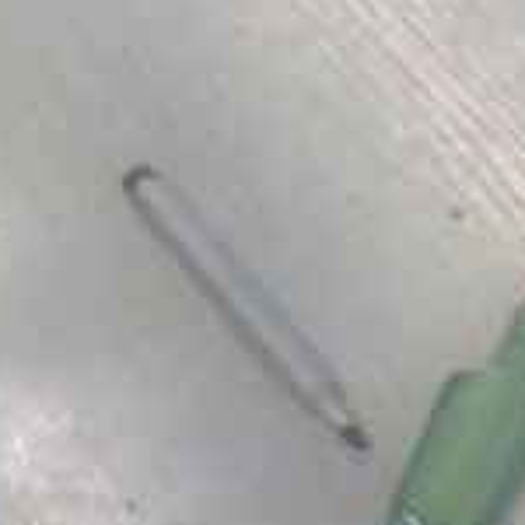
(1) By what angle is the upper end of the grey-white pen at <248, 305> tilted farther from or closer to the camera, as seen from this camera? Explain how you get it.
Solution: Ends: upper <132, 168>; lower <369, 449>
Axis, lower to upper (right, down, forward): [-0.60, -0.74, 0.29]
Result: Farther by 16 degrees
